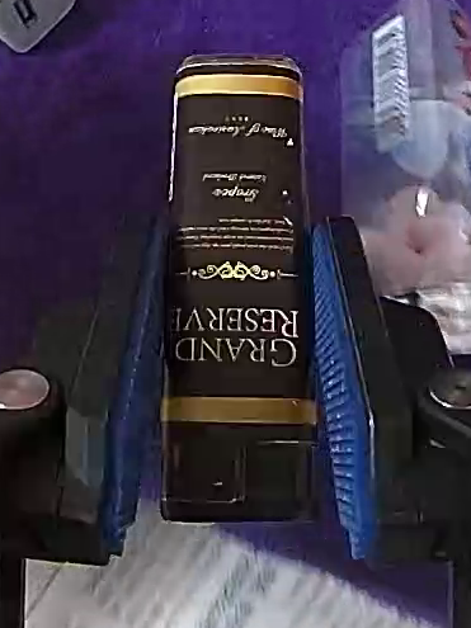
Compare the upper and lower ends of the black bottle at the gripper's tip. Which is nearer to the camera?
lower
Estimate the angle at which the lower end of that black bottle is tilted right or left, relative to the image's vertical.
0°
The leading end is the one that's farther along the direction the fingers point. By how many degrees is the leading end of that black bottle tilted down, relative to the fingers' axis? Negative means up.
-41
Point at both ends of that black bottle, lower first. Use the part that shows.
<237, 523> and <237, 57>
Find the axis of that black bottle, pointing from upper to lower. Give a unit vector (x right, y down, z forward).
(0.00, 0.97, -0.25)
